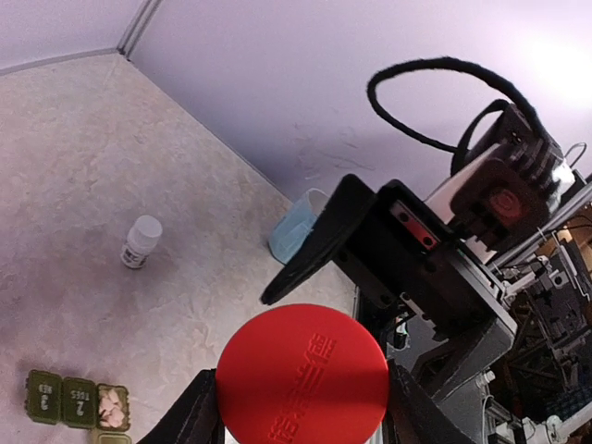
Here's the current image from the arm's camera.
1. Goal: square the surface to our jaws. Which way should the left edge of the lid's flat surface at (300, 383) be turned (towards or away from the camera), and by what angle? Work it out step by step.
Normal (right, down, forward): x=0.02, y=-0.39, z=-0.92
Line between the fingertips: x=1.00, y=-0.02, z=-0.01
Result: Turn it away from the camera by 2 deg.
